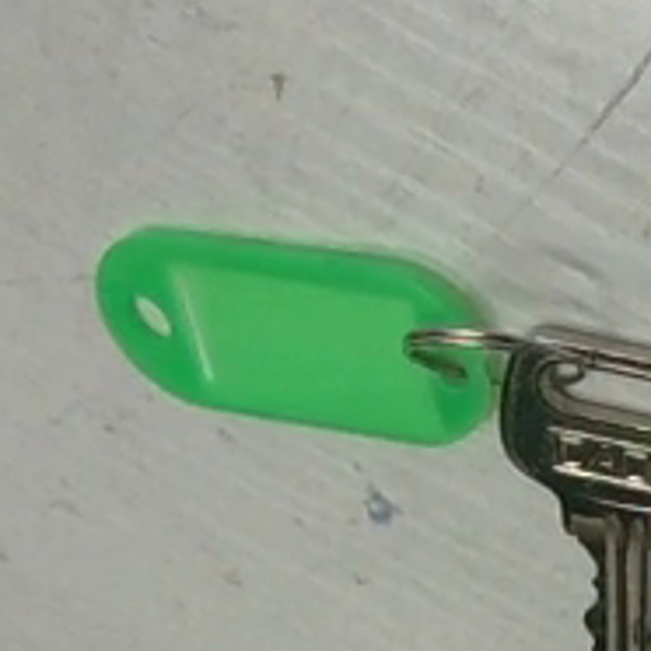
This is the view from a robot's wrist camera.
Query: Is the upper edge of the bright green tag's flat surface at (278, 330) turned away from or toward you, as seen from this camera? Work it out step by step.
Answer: Normal (right, down, forward): x=-0.54, y=0.51, z=-0.67
Result: toward me
